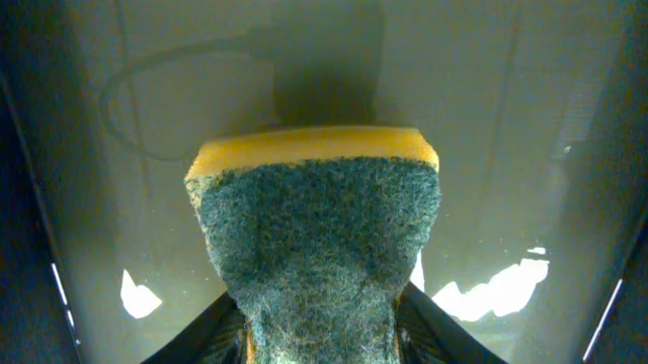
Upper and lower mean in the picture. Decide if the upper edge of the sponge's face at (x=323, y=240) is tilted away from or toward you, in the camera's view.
toward
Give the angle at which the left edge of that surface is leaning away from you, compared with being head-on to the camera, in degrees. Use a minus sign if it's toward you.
0
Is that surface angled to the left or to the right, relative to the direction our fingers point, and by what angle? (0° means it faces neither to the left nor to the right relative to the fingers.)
0°
